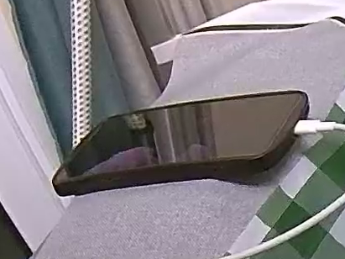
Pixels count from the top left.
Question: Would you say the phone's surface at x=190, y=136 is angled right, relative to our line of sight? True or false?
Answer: False

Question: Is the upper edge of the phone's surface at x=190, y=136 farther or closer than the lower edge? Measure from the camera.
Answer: Farther

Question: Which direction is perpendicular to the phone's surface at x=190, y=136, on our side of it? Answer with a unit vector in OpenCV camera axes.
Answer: [-0.34, -0.84, -0.43]

